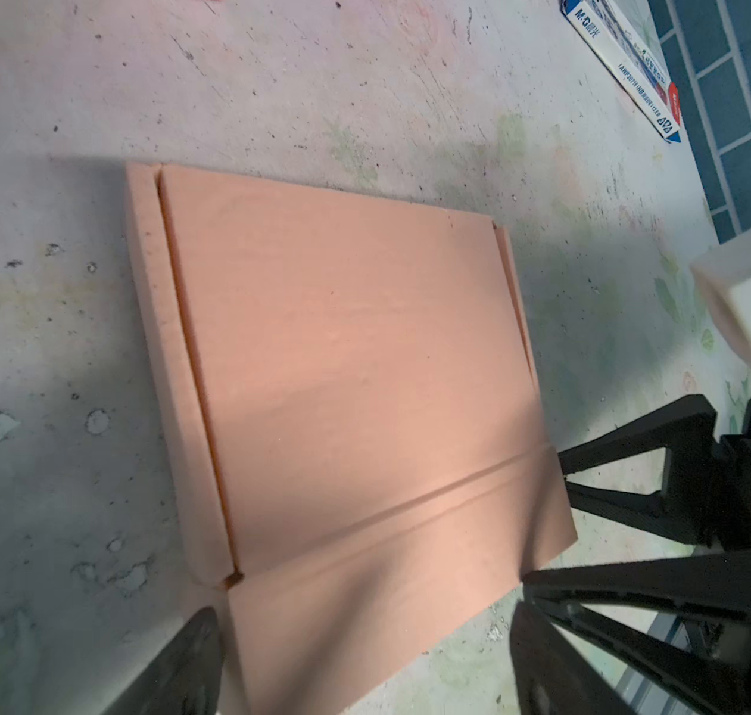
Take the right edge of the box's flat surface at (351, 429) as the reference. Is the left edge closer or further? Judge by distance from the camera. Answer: Closer.
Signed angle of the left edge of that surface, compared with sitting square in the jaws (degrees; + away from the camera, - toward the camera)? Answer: -32
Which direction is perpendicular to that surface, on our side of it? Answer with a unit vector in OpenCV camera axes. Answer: x=0.56, y=-0.27, z=-0.79
